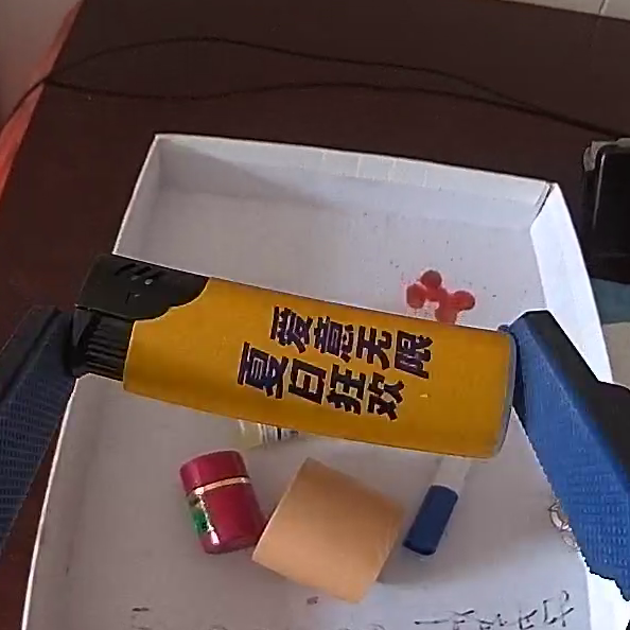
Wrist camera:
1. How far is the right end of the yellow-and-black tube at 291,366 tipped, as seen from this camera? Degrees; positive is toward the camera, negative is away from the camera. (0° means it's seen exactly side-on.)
6
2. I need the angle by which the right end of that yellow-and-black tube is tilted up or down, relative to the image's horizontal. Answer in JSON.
{"direction": "down", "degrees": 12}
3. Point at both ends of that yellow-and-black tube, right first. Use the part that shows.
511,406 and 75,310
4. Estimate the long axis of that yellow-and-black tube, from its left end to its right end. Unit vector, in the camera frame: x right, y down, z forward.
(0.98, 0.21, -0.08)
